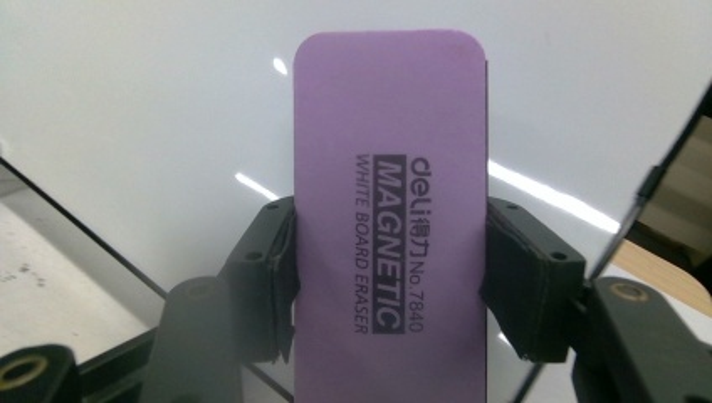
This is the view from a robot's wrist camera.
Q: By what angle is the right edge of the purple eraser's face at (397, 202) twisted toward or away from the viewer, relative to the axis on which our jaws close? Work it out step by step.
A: Normal (right, down, forward): (-0.03, 0.10, -1.00)
Line between the fingertips: (1.00, 0.01, 0.01)
Result: 2° toward
